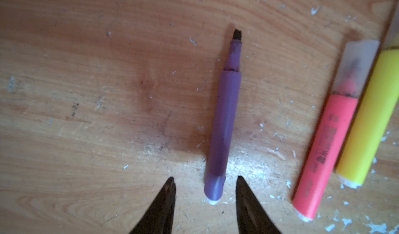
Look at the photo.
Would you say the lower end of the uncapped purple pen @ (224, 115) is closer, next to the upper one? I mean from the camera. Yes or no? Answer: no
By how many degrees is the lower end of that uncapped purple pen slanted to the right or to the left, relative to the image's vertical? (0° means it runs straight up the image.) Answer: 9 degrees left
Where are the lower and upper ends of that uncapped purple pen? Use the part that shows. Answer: (211, 204) and (237, 29)
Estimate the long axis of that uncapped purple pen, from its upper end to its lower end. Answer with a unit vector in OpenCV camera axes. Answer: [-0.12, 0.96, 0.25]
